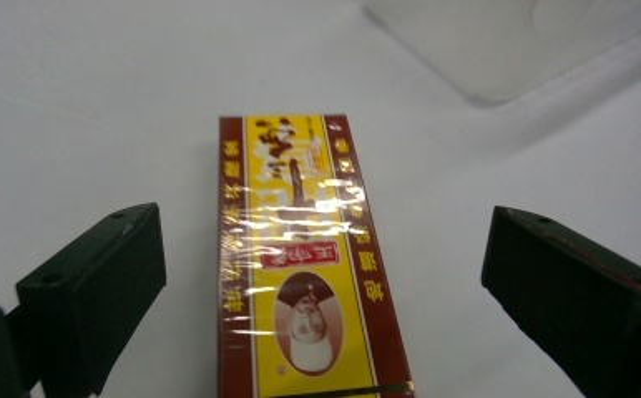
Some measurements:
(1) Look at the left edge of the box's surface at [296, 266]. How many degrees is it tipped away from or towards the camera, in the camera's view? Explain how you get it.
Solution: Normal (right, down, forward): [0.12, -0.57, -0.81]
Result: Towards the camera by 4 degrees.
